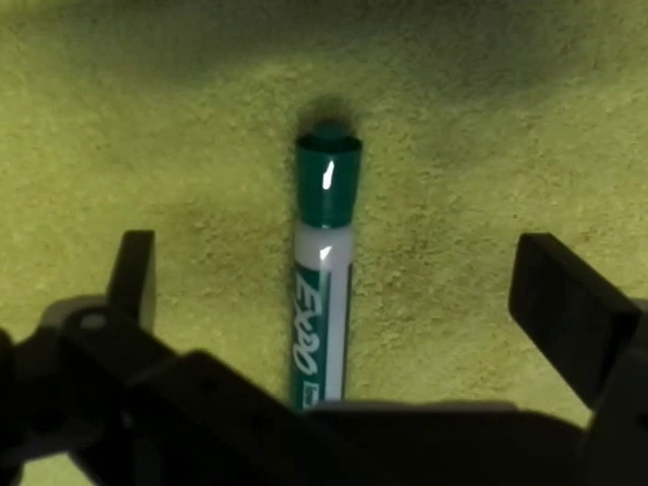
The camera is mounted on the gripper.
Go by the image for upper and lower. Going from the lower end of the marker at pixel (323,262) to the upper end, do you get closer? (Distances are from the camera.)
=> yep
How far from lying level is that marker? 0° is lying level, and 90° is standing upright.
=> 0 degrees
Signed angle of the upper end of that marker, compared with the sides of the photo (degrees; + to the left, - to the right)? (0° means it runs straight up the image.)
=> -3
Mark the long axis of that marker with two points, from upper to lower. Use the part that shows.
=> (332,122) and (314,412)
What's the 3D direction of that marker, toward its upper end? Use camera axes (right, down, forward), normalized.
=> [0.06, -0.88, -0.48]
